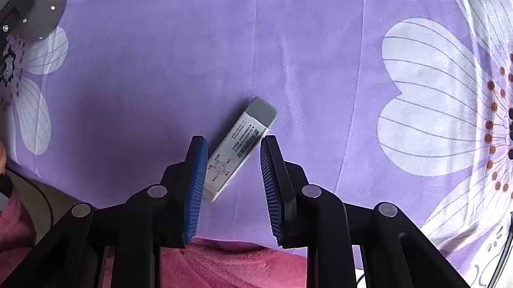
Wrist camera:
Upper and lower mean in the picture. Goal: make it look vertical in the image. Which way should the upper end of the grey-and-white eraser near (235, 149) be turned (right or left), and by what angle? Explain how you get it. Ends: upper (267, 101); lower (202, 196)
Result: turn it left by 34 deg
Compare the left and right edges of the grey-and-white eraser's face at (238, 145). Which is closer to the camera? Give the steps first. Normal (right, down, forward): [-0.17, 0.08, -0.98]
Result: the right edge
